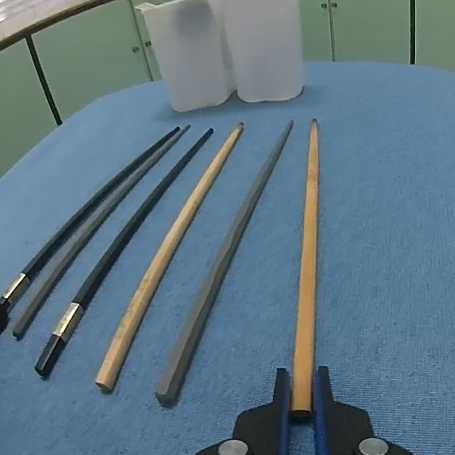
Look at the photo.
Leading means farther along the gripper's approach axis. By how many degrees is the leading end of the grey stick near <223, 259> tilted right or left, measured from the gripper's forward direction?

12 degrees right

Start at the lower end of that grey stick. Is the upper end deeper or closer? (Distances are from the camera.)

Deeper

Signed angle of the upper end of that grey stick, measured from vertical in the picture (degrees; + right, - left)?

25

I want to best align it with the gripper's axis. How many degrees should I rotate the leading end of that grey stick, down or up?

Turn it 34 degrees down

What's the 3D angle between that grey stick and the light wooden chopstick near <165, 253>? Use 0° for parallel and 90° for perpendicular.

3 degrees

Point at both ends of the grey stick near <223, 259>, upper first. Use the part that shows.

<292, 120> and <163, 402>

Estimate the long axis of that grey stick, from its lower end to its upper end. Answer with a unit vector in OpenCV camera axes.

x=0.32, y=-0.63, z=0.71

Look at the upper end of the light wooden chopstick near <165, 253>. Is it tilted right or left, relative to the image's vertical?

Right

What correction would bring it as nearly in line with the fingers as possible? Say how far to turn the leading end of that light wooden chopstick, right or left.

Turn it 9 degrees left

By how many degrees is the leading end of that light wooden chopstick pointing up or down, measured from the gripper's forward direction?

34 degrees up

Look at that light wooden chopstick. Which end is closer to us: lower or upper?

The lower end

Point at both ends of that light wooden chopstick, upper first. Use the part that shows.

<243, 123> and <101, 390>

